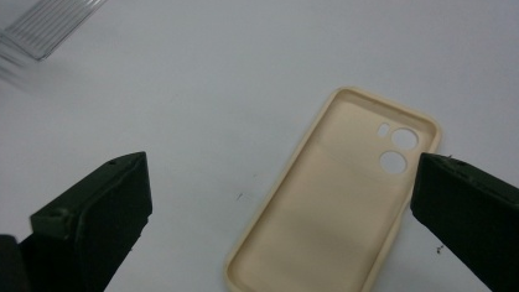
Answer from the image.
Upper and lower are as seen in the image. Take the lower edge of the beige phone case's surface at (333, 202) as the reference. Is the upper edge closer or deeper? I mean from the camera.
Deeper.
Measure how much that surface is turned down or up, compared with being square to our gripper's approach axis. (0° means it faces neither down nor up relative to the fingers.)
Up by 45 deg.
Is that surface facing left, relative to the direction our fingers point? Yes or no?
Yes.
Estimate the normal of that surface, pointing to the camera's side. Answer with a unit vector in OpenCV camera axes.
[-0.16, -0.45, -0.88]
